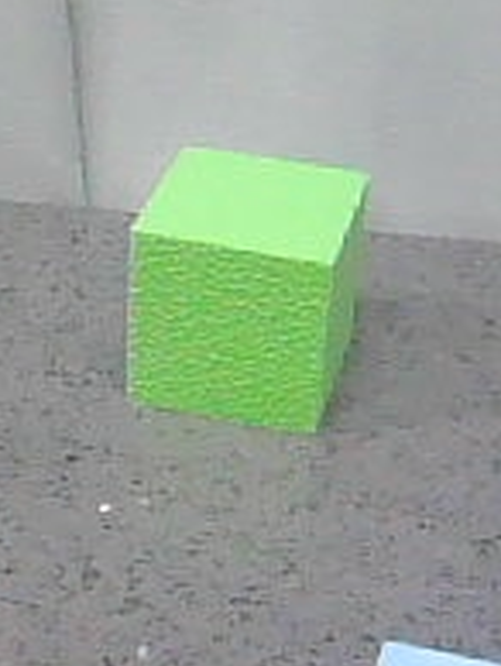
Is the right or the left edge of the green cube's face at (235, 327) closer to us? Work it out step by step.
Normal (right, down, forward): (-0.23, 0.52, -0.83)
Result: Right.
